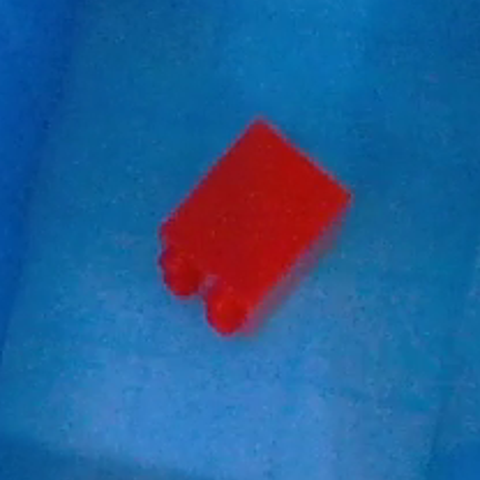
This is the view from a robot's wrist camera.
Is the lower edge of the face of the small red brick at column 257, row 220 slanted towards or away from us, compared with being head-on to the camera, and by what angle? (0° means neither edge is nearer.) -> 19° towards us
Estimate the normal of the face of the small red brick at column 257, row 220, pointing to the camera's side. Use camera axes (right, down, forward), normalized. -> [0.04, -0.30, -0.95]
